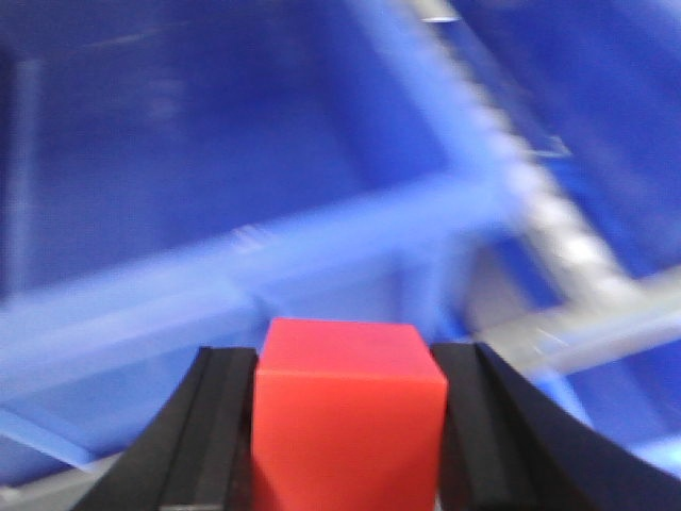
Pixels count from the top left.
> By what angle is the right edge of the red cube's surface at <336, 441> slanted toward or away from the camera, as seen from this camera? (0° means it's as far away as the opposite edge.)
away from the camera by 3°
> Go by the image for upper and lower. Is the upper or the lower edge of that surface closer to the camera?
the upper edge
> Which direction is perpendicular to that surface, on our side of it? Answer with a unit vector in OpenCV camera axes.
x=0.06, y=0.21, z=-0.98
